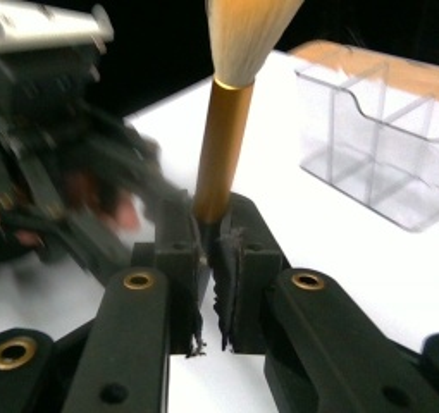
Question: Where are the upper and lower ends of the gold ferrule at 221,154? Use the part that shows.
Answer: 234,80 and 208,223

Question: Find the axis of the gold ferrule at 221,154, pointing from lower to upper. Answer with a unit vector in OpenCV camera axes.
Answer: x=0.15, y=-0.75, z=-0.64

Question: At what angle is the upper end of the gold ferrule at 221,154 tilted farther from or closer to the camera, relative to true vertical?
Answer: Farther by 1°.

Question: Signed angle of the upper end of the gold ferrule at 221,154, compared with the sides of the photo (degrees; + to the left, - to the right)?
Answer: -10

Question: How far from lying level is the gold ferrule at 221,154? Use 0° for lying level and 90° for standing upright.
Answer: 72°.

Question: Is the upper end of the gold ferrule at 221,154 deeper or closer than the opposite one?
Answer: Closer.

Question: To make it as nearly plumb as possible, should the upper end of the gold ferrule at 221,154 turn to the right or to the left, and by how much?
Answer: Turn it left by 18°.

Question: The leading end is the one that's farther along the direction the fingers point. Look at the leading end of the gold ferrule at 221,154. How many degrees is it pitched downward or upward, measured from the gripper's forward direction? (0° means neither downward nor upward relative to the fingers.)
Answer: Down by 67°.

